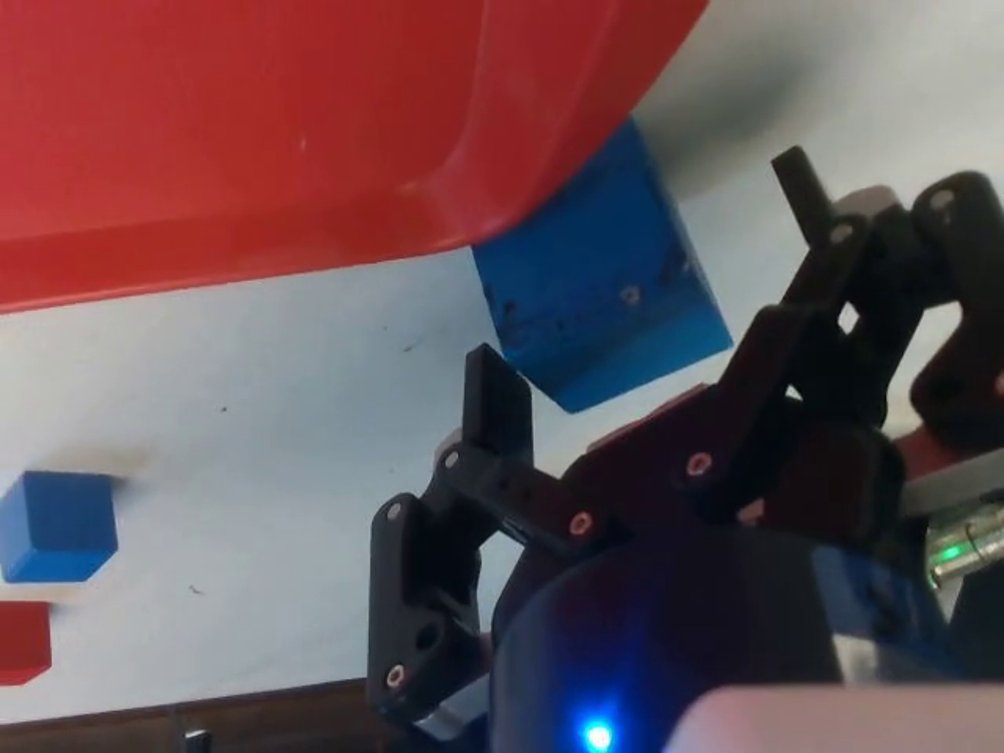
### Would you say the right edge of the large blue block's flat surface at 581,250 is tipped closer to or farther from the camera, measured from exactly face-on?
closer to the camera

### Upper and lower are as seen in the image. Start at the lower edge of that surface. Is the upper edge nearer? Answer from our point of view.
no

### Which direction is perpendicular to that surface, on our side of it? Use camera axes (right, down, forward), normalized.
x=-0.40, y=-0.24, z=-0.88

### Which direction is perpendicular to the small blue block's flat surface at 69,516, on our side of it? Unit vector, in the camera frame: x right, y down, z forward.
x=0.63, y=-0.51, z=-0.58

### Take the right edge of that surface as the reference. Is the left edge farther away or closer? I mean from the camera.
closer

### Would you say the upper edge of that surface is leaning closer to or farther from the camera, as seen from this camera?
farther from the camera

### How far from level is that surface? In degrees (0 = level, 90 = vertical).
88°

